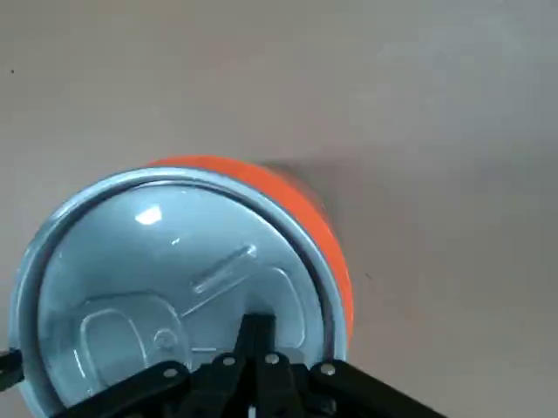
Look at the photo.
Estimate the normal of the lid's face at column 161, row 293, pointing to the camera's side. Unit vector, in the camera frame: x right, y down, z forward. (-0.12, 0.14, -0.98)
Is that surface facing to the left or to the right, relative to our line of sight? to the left
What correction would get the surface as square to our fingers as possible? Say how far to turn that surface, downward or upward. turn it 2 deg upward
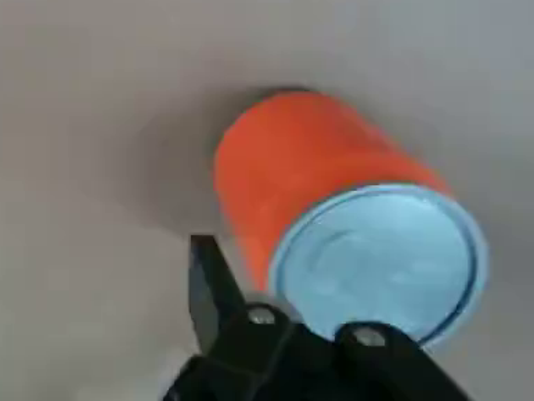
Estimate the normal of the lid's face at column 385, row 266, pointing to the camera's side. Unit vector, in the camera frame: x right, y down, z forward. (0.27, 0.44, -0.86)
